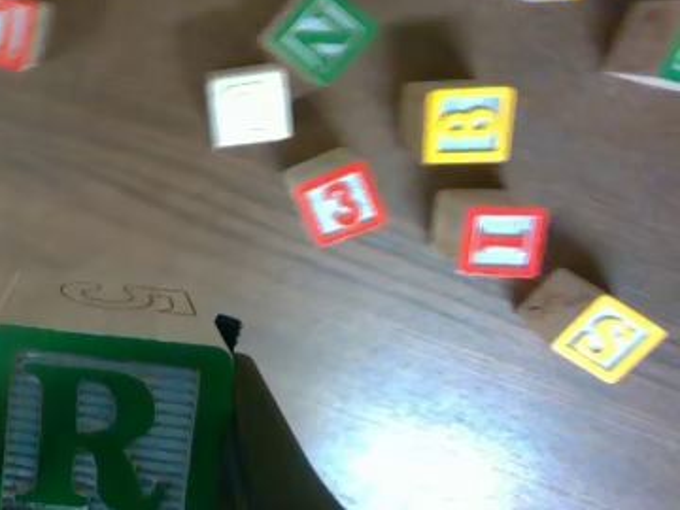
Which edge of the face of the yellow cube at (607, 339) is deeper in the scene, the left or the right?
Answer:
the right edge
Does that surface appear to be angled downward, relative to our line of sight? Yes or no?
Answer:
yes
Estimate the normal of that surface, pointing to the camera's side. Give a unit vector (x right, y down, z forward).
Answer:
x=0.21, y=0.36, z=-0.91
